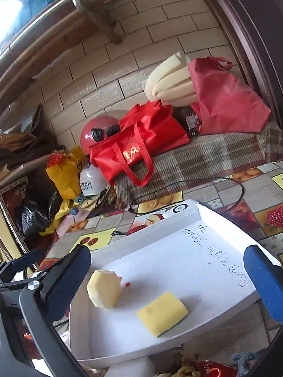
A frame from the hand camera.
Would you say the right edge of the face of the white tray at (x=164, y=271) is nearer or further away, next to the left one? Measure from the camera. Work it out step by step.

Normal (right, down, forward): (-0.38, -0.87, -0.30)
Result: Nearer

